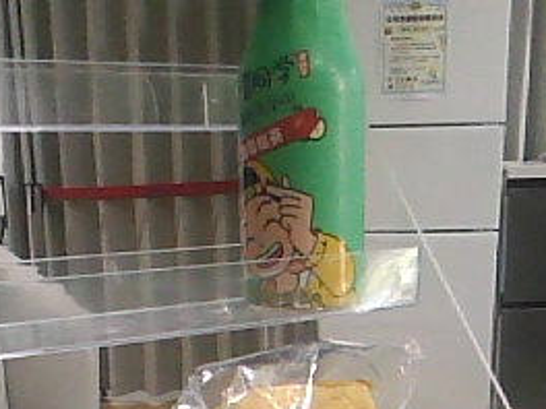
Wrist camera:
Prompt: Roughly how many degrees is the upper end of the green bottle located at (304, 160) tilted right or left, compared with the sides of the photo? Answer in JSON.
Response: {"direction": "right", "degrees": 1}

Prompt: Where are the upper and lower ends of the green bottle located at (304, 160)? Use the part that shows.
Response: (307, 0) and (301, 306)

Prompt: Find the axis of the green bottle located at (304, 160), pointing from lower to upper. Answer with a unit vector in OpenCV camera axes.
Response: [0.01, -1.00, -0.03]

